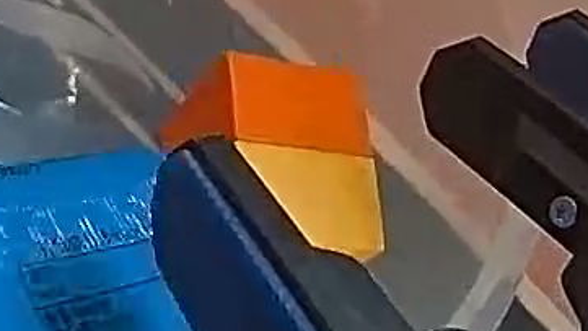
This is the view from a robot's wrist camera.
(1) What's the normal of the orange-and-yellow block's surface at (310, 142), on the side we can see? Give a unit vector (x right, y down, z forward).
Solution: [0.58, -0.39, -0.72]
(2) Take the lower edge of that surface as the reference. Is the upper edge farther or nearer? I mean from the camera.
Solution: Farther
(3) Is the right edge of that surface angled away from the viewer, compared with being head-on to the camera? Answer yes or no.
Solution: Yes
